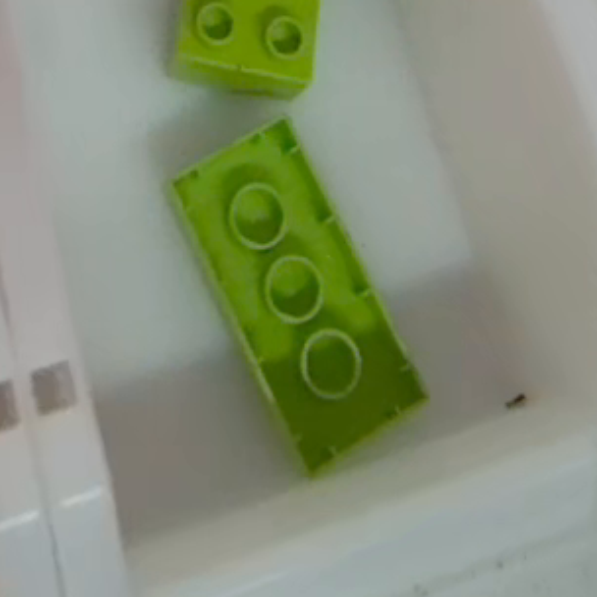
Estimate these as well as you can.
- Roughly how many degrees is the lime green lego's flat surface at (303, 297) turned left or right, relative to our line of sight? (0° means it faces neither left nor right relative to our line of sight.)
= Right by 12 degrees.
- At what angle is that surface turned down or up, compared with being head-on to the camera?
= Up by 5 degrees.
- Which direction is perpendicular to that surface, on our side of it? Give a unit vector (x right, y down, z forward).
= (0.21, -0.08, -0.98)
